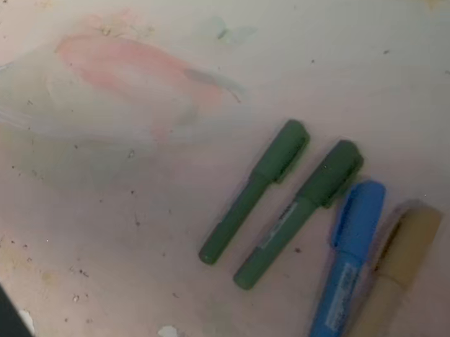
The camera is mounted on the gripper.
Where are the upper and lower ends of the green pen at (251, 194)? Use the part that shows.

(303, 123) and (203, 261)

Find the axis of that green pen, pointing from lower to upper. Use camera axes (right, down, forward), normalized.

(0.50, -0.74, 0.45)

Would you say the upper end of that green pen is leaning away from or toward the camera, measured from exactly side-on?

away

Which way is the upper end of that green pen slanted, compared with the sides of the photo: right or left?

right

